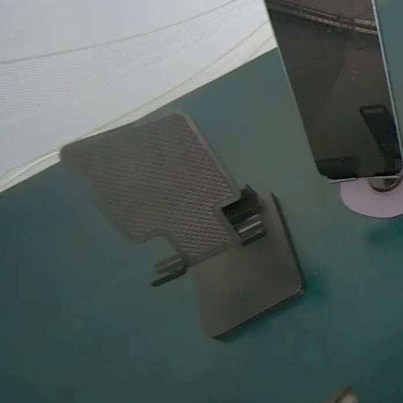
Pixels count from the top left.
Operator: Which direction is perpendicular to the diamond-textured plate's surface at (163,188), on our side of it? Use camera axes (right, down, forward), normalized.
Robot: x=-0.16, y=0.28, z=-0.95
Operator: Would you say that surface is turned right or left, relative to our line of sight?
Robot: Left
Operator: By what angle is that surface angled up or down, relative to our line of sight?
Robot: 15° down
